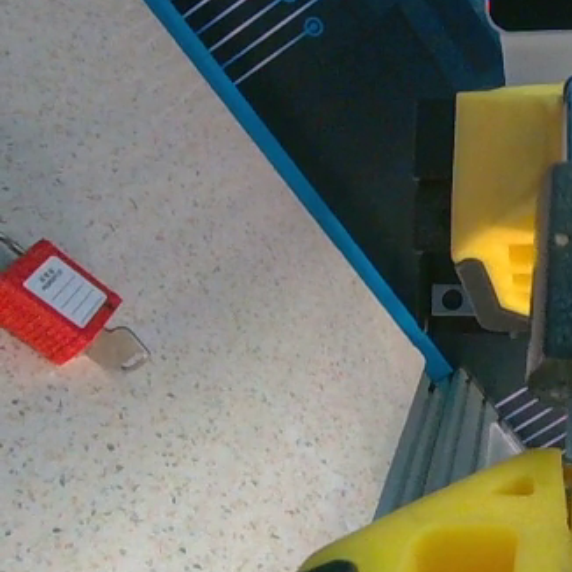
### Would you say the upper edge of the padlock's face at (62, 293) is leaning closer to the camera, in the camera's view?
No.

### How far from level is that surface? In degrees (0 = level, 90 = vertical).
4 deg.

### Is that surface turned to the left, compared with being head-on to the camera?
No.

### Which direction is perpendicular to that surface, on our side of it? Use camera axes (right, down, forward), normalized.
[0.68, -0.52, -0.52]

